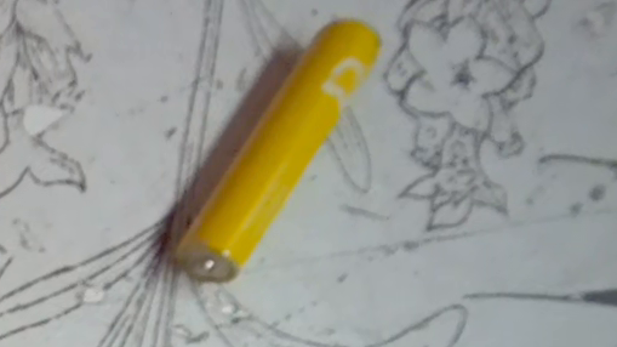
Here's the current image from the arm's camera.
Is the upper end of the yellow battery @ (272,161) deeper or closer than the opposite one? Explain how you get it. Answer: Ends: upper (357,21); lower (199,280)
Axis, lower to upper (right, down, forward): (0.37, -0.74, 0.57)
Result: Deeper.
